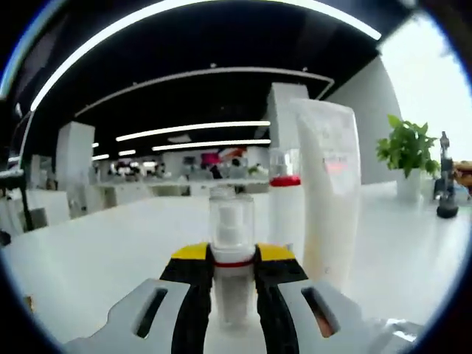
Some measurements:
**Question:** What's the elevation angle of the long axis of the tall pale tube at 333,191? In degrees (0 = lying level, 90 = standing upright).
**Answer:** 87 degrees

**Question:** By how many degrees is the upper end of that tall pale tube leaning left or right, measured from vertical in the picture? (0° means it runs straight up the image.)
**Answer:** 1 degree left

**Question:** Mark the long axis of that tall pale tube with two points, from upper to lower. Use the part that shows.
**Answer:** 319,94 and 322,289

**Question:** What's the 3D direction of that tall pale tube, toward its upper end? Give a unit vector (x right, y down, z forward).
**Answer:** x=-0.06, y=-1.00, z=0.01

